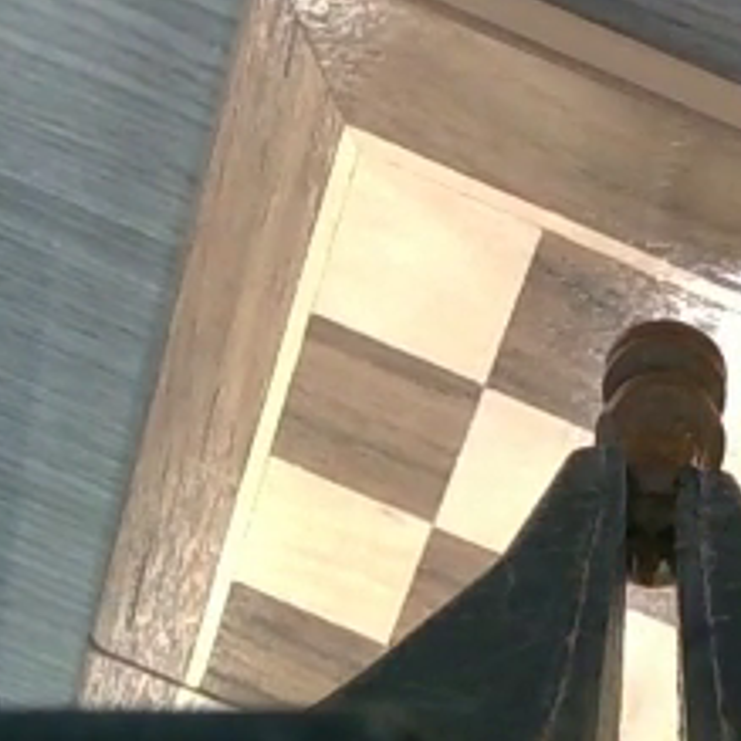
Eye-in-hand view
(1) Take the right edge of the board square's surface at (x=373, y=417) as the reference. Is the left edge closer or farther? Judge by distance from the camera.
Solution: Farther
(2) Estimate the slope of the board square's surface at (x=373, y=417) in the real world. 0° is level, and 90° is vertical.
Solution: 0 deg
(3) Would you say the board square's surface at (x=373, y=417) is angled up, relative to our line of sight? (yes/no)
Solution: No
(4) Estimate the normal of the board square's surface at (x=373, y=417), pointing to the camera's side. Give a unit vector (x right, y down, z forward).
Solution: x=-0.34, y=0.44, z=-0.83
